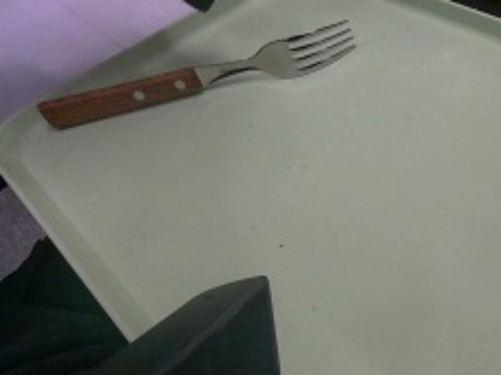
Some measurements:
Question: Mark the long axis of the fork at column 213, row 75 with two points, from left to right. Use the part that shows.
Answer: column 44, row 118 and column 352, row 39

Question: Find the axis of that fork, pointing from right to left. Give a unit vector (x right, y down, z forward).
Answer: [-0.93, 0.33, 0.19]

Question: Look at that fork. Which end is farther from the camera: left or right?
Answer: Left

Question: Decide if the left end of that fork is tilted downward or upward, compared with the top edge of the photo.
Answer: Down

